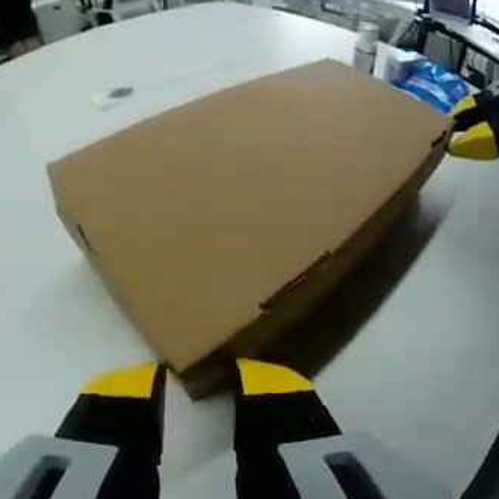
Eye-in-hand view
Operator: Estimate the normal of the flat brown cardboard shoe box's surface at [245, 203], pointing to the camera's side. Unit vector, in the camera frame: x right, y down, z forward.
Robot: (0.07, -0.58, -0.81)
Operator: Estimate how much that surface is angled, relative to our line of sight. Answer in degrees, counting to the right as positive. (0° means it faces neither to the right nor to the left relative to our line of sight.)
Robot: 5
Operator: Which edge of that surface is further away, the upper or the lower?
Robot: the upper edge
